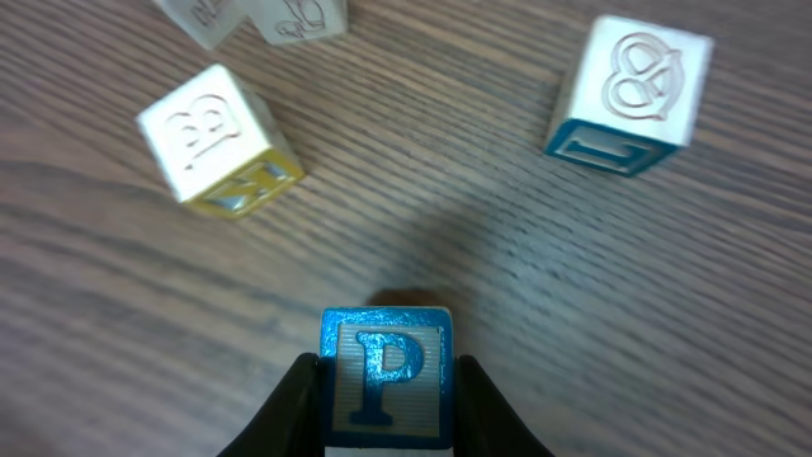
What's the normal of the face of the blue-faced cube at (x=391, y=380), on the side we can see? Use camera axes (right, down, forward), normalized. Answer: [-0.04, -0.22, -0.97]
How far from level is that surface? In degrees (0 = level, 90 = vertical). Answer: 6 degrees
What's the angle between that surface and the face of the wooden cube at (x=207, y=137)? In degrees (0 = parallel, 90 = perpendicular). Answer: 8 degrees
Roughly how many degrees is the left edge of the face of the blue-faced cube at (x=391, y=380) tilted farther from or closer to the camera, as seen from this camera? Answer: 4 degrees farther from the camera
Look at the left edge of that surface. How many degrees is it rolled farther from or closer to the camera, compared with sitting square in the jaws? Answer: 3 degrees farther from the camera
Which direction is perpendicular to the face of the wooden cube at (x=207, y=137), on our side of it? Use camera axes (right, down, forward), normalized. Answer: [-0.12, -0.11, -0.99]
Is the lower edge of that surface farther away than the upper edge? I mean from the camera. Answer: no
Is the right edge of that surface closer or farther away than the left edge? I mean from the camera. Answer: closer
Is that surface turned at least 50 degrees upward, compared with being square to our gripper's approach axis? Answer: no
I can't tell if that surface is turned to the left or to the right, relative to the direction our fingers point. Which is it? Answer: to the left
